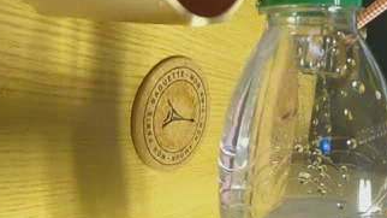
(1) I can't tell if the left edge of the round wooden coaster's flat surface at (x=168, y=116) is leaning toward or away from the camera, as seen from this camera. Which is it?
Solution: toward
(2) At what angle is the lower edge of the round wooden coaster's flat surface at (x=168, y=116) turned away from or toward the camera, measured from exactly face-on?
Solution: away by 4°
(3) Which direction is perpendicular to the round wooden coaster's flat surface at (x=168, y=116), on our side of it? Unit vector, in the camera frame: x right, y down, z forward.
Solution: [0.79, 0.03, -0.61]
